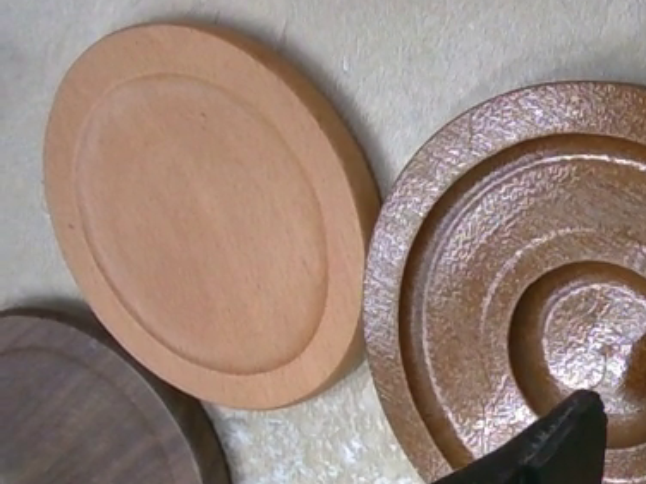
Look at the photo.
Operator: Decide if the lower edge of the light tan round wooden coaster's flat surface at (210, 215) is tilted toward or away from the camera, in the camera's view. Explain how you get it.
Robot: Normal (right, down, forward): x=-0.65, y=0.21, z=-0.73
Result: away
